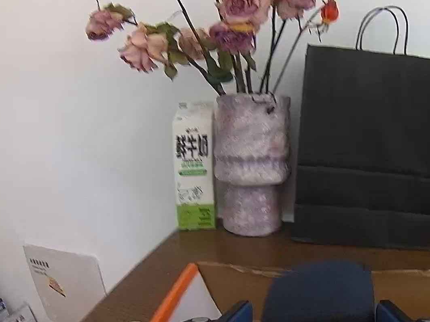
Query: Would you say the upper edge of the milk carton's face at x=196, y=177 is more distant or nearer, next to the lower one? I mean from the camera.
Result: Nearer
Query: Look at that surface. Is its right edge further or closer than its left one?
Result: Closer
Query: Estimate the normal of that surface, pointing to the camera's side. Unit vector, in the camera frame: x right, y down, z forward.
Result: x=-0.12, y=0.13, z=-0.98
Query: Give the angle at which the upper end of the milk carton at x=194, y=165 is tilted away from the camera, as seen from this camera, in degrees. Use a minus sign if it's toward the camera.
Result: -8
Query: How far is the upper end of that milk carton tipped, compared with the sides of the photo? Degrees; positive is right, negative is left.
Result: -4
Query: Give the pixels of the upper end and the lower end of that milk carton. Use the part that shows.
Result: x=191, y=101 and x=200, y=229
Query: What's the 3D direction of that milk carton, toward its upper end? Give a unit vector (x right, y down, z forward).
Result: x=-0.07, y=-0.99, z=-0.12
